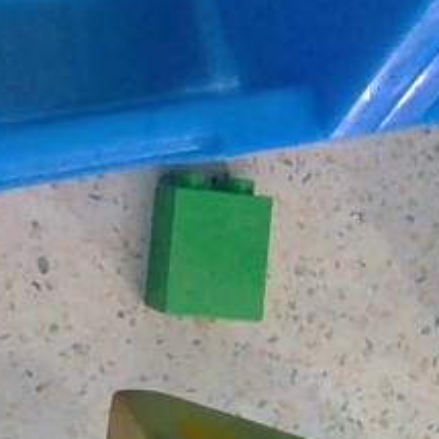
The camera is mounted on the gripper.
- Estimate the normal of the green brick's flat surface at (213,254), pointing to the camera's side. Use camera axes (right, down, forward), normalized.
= [0.41, 0.06, -0.91]
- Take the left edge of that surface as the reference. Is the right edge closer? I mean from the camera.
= no
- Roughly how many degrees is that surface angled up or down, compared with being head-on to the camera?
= down by 6 deg
